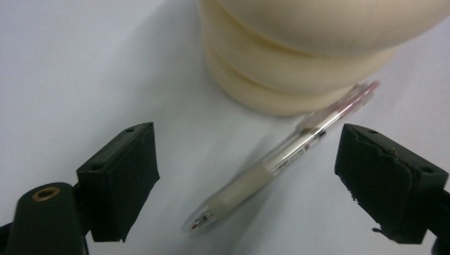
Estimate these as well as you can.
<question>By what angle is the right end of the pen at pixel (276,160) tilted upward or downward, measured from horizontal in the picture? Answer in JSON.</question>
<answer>{"direction": "up", "degrees": 39}</answer>
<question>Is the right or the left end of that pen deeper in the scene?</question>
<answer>right</answer>
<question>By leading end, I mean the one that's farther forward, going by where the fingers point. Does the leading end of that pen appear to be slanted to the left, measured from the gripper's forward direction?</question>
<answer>no</answer>
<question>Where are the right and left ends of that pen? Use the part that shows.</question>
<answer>(375,80) and (186,233)</answer>
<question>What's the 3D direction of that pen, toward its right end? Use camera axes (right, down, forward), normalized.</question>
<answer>[0.79, -0.58, 0.20]</answer>
